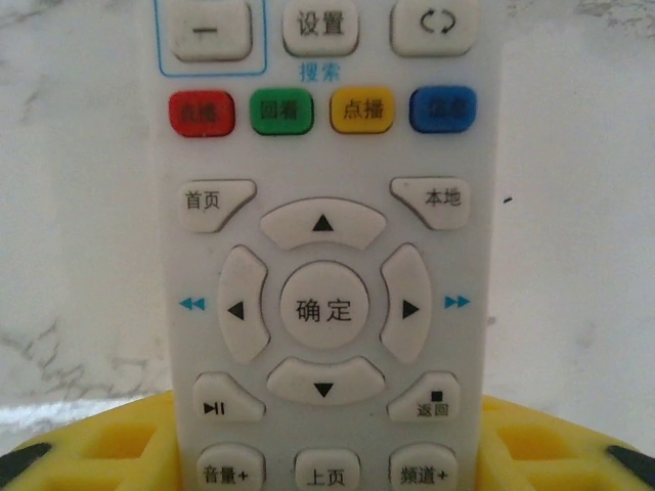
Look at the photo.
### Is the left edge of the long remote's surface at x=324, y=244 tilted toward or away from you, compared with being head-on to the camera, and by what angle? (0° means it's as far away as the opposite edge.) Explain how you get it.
Normal (right, down, forward): x=0.01, y=0.16, z=-0.99
Result: 0 deg

